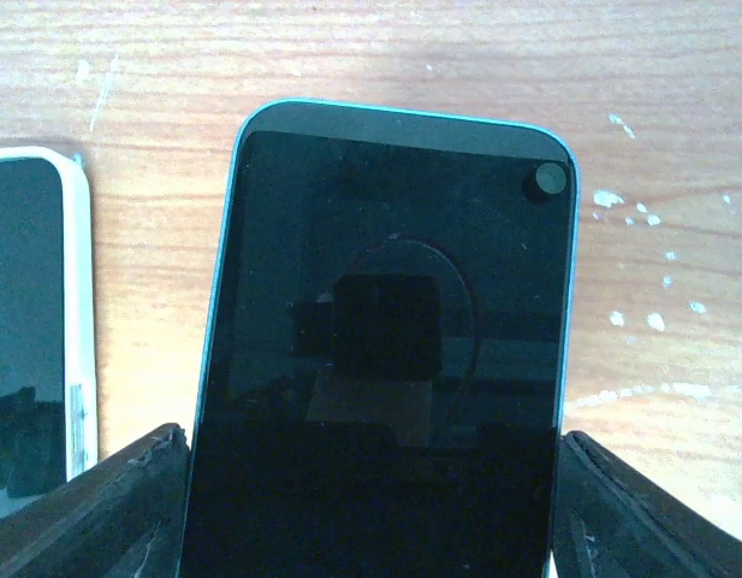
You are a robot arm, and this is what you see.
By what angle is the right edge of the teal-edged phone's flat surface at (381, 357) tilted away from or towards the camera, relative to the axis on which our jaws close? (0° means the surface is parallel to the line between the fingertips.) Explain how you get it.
Normal (right, down, forward): (0.01, -0.05, -1.00)
Line between the fingertips: (1.00, -0.01, -0.01)
Result: 1° away
